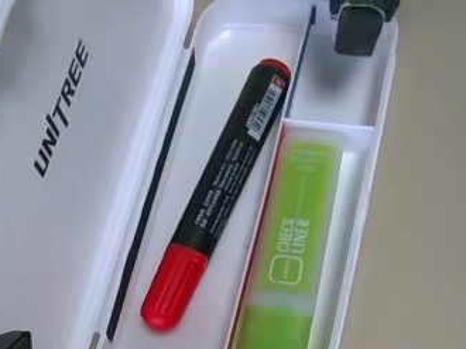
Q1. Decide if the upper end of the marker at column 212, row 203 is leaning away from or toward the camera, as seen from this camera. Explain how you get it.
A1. Ends: upper column 278, row 60; lower column 154, row 329
Axis, lower to upper (right, down, forward): x=0.37, y=-0.81, z=0.46
Result: Away from the camera

